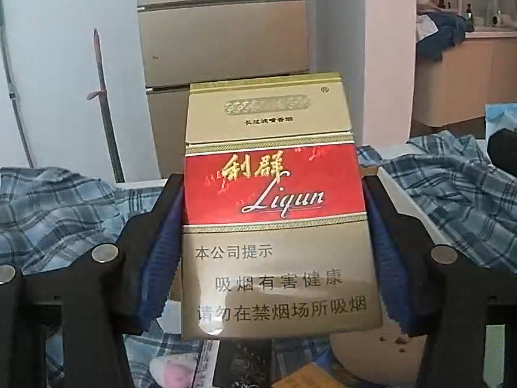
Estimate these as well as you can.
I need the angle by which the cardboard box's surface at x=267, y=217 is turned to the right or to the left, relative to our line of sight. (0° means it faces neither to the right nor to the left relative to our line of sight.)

to the left by 4 degrees

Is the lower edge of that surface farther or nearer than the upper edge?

nearer

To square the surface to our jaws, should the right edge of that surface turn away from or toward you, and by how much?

turn it away from me by 4 degrees

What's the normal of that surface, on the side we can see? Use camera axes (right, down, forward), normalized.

[-0.09, -0.28, -0.95]

